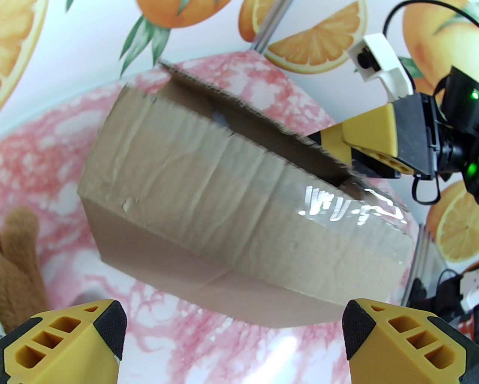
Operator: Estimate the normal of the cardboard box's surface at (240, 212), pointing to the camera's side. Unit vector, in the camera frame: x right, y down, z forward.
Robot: (0.12, 0.16, -0.98)
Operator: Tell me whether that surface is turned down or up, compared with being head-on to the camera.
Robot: down
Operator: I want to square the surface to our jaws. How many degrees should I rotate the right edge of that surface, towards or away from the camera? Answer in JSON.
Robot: {"turn": "towards", "degrees": 2}
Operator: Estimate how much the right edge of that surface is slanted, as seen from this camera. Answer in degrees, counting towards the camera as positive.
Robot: -7
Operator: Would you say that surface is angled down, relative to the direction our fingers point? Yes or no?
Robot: no
